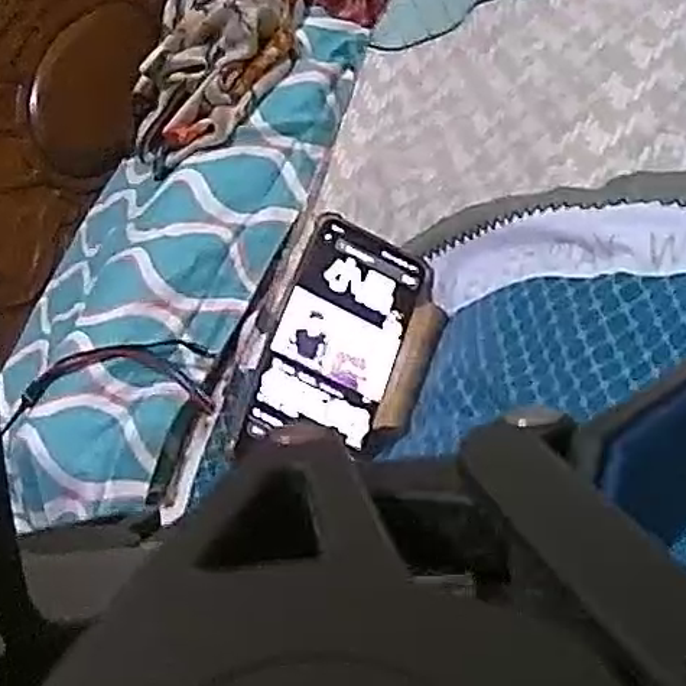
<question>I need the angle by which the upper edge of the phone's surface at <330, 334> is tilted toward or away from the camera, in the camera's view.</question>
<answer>19 degrees away from the camera</answer>
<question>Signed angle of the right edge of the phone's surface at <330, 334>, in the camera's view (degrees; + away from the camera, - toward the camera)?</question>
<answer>10</answer>
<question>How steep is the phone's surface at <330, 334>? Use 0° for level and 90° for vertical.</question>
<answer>73 degrees</answer>
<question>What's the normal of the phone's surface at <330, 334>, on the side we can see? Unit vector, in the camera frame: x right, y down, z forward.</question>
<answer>(0.18, -0.32, -0.93)</answer>
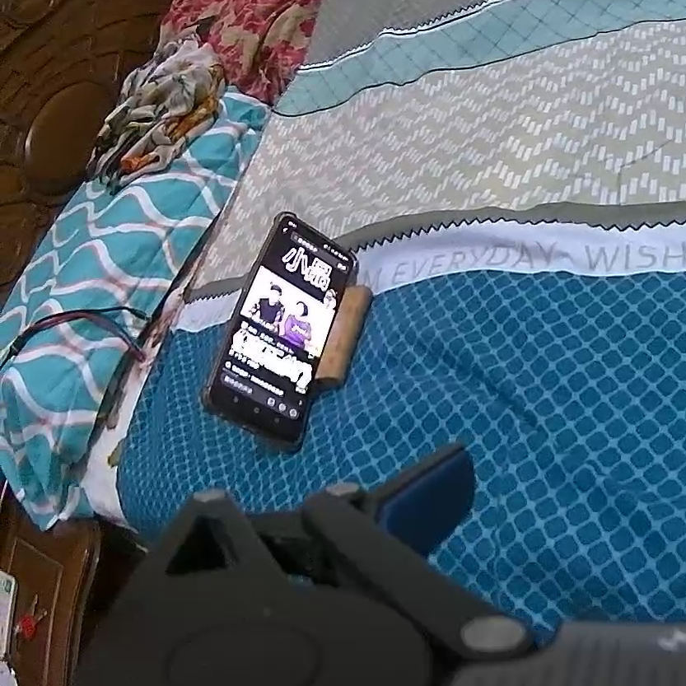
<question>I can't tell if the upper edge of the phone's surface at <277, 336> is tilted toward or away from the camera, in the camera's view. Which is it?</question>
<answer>away from the camera</answer>
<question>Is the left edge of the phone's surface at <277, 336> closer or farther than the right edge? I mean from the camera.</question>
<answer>closer</answer>
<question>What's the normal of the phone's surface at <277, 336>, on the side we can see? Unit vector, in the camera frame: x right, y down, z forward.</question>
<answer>(0.46, -0.29, -0.84)</answer>
